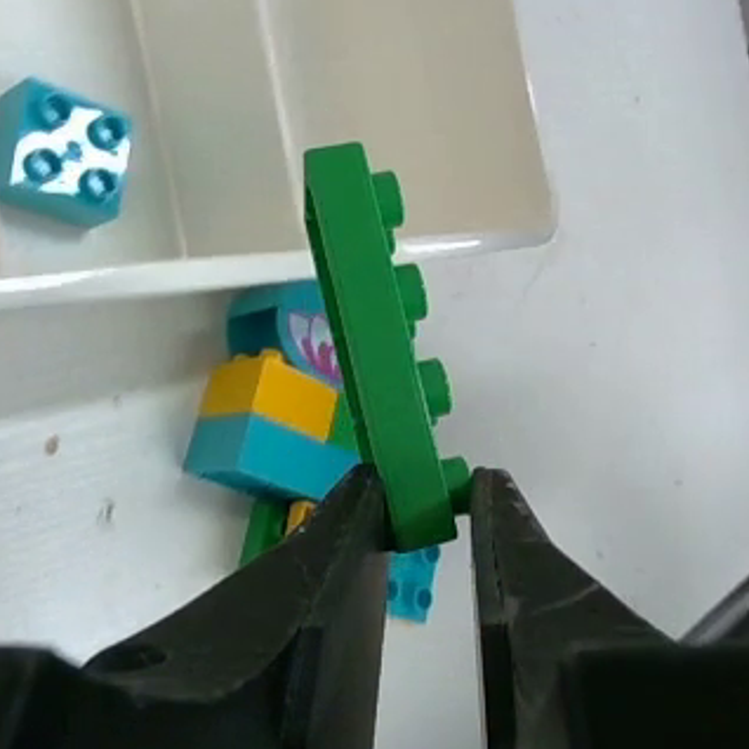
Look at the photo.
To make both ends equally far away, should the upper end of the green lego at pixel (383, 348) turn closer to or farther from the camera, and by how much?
Turn it closer to the camera by 3°.
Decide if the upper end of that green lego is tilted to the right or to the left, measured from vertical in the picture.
Left.
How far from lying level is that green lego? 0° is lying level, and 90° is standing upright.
5°.
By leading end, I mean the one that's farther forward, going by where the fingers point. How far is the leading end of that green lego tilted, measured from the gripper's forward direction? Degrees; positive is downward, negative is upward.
-40
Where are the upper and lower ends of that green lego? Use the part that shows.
(334, 146) and (431, 546)
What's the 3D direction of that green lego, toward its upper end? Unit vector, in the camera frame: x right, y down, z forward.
(-0.23, -0.97, 0.03)
